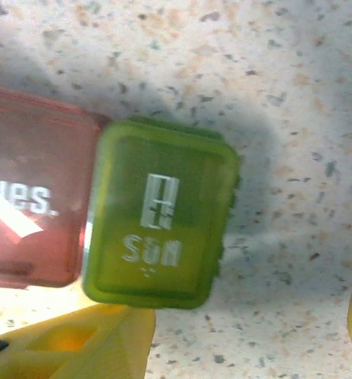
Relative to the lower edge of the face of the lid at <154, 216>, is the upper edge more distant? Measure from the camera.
no
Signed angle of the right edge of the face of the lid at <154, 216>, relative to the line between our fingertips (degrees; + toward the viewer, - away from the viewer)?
-11
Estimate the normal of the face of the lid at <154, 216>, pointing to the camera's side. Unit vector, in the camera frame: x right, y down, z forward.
x=-0.04, y=0.24, z=-0.97
